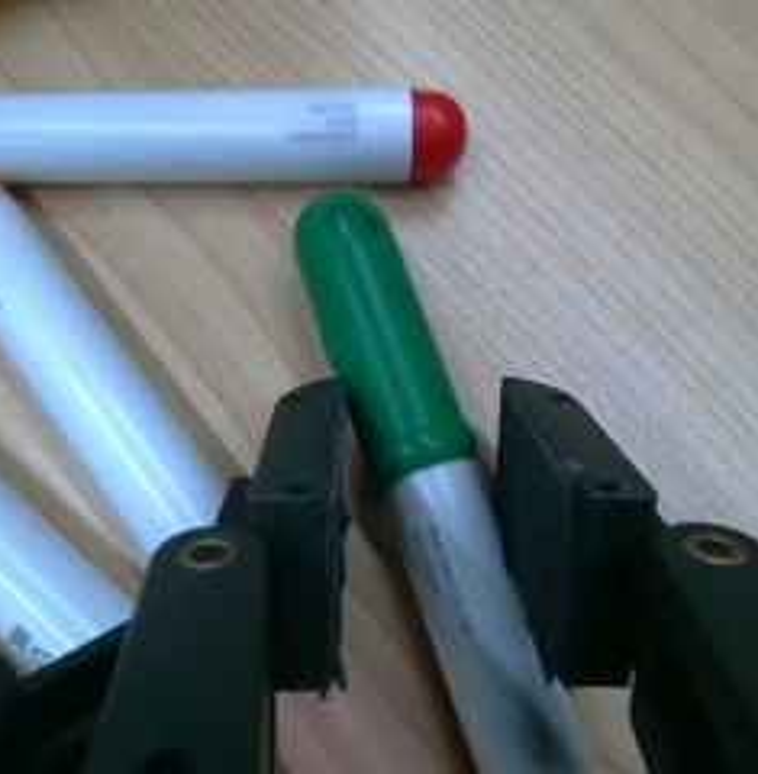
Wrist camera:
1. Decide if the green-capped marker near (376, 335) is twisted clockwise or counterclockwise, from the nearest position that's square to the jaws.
CCW
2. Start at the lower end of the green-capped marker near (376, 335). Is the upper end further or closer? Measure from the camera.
further
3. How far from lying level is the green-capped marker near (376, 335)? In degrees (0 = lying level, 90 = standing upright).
1°
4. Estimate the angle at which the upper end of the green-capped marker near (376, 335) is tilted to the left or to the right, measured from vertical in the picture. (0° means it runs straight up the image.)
21° left
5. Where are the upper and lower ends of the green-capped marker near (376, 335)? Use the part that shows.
(321, 196) and (430, 472)
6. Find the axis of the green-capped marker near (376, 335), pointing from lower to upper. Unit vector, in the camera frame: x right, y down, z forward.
x=-0.35, y=-0.91, z=0.24
